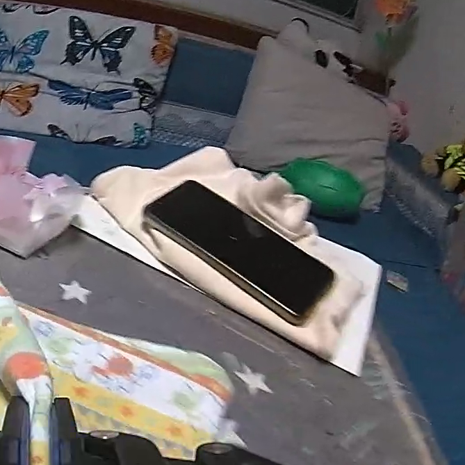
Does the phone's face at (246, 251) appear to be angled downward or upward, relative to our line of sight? upward
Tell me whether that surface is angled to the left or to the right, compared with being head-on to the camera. to the right
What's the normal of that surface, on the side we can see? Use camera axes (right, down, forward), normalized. (0.26, -0.74, -0.62)
